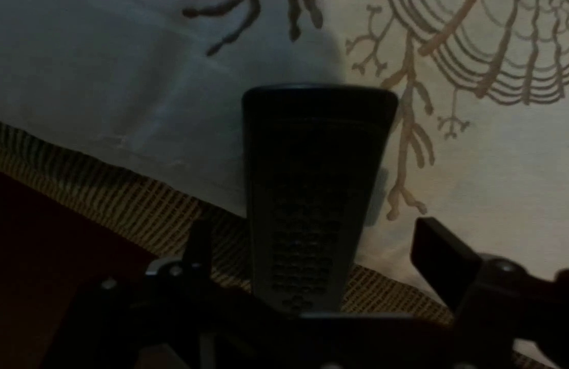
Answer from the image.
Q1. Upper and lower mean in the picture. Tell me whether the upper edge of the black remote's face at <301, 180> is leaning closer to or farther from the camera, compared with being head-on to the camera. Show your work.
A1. Normal (right, down, forward): [-0.03, 0.60, -0.80]
Result: Closer.

